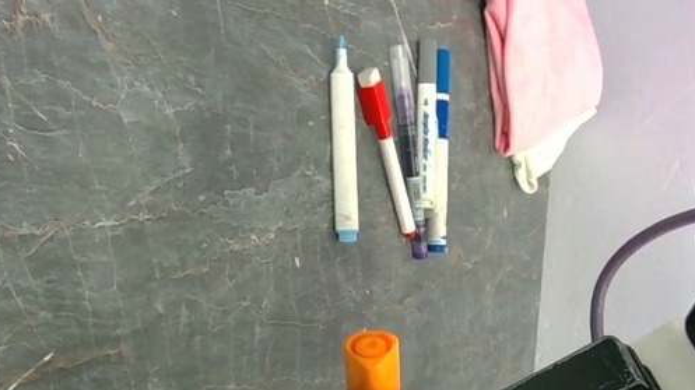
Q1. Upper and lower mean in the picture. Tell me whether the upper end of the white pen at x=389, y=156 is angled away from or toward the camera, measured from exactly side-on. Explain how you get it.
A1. Ends: upper x=366, y=69; lower x=411, y=237
Axis, lower to upper (right, down, forward): (-0.28, -0.87, -0.40)
Result: toward

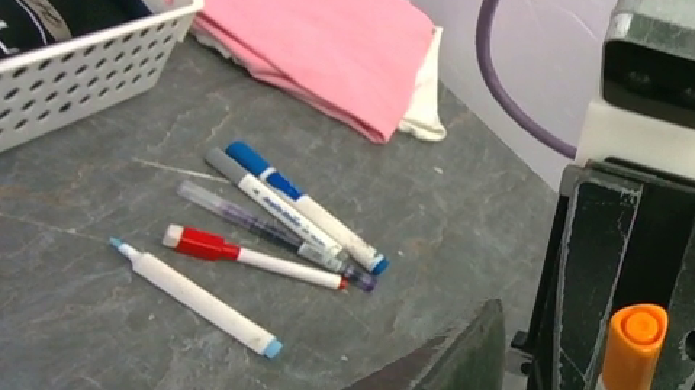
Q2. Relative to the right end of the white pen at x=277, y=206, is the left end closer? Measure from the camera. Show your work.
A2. Ends: left x=208, y=152; right x=340, y=256
Axis, right to left (right, down, forward): (-0.73, -0.63, 0.27)
Result: no

